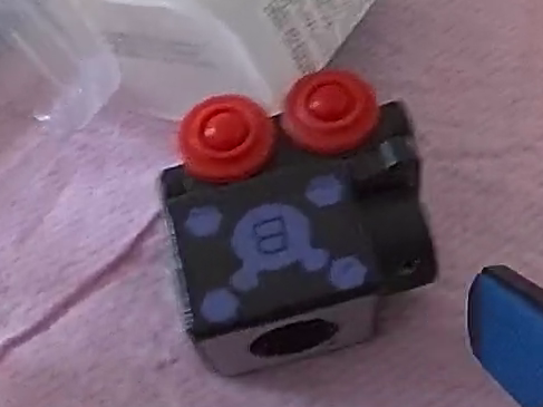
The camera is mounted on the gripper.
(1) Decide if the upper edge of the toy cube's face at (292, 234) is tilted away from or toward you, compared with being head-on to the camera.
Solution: Away from me.
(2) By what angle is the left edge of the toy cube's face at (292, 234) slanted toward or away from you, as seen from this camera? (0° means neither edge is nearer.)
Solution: Away from me by 6 degrees.
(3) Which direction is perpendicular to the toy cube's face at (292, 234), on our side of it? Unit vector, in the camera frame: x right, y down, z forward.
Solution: [-0.11, -0.46, -0.88]
